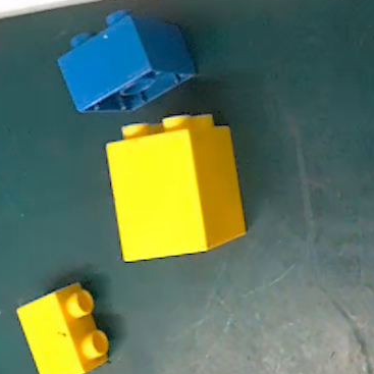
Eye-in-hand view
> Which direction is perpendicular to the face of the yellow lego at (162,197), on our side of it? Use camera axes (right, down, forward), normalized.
[-0.44, 0.08, -0.89]
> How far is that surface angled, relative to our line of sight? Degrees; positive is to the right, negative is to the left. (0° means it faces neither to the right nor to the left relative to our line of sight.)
-28
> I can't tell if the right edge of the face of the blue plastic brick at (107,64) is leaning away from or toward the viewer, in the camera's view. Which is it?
Toward.
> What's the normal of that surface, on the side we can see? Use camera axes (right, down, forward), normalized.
[-0.44, 0.08, -0.90]
